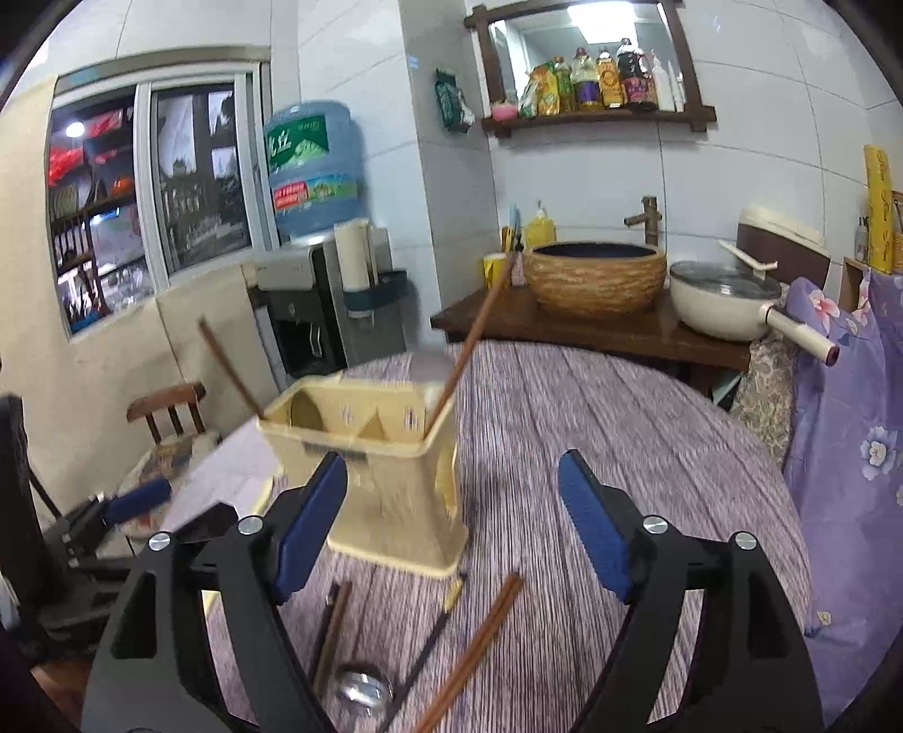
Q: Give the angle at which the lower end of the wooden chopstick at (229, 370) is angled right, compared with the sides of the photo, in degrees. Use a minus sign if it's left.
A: 33
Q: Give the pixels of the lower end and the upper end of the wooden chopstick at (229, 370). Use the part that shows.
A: (262, 418) and (199, 319)
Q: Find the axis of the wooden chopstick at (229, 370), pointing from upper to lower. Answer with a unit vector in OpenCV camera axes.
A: x=0.41, y=0.82, z=0.40
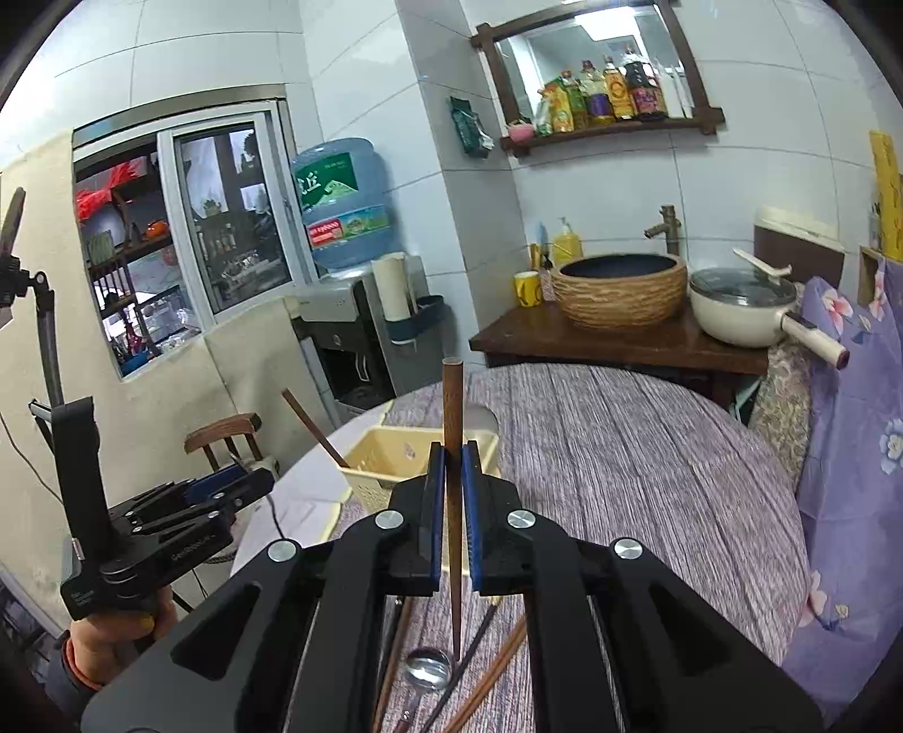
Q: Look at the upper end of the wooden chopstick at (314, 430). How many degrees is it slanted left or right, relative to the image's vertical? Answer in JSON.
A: {"direction": "left", "degrees": 39}
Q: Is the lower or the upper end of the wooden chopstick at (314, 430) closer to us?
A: Upper.
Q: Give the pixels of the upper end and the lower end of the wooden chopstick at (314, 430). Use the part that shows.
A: (283, 389) and (347, 469)
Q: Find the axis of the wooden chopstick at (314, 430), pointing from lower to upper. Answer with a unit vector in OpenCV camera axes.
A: x=-0.50, y=-0.80, z=-0.34
